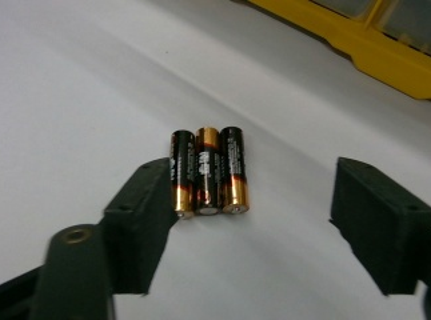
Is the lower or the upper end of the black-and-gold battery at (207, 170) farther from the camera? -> upper
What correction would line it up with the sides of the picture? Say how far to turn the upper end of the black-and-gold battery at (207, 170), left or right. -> turn it right by 1 degree
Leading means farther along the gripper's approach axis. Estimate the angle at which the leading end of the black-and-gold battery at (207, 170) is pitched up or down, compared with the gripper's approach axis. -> up by 44 degrees
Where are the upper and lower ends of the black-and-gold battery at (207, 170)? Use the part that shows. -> (206, 127) and (208, 214)
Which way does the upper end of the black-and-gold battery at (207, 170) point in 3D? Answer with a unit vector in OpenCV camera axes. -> x=-0.03, y=-0.88, z=0.47
